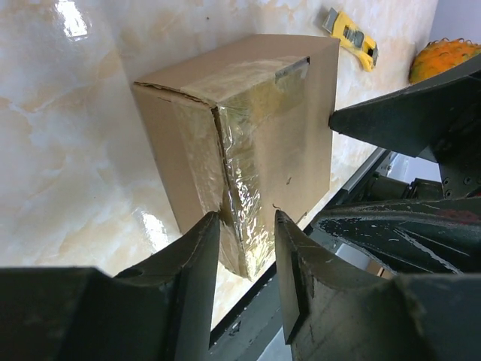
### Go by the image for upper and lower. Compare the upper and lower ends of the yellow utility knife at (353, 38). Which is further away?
lower

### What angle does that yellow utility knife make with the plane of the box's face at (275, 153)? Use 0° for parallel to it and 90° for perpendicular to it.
1°

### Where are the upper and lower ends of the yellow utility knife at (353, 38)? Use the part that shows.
(327, 12) and (378, 63)

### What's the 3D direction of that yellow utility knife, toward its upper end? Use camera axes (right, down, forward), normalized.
x=-0.63, y=0.06, z=-0.78

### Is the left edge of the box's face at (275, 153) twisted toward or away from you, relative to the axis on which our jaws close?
toward

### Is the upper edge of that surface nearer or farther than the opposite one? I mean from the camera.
nearer

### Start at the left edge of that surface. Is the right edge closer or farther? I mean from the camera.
farther

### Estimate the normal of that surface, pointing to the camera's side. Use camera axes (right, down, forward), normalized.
x=0.76, y=0.30, z=-0.57

